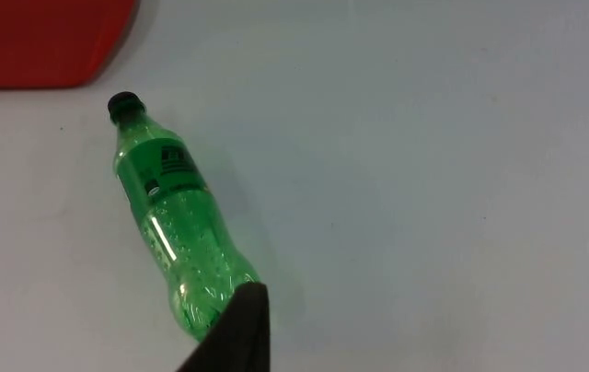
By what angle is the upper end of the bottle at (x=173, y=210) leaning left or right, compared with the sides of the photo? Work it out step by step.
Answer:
Ends: upper (x=120, y=92); lower (x=225, y=328)
Result: 24° left
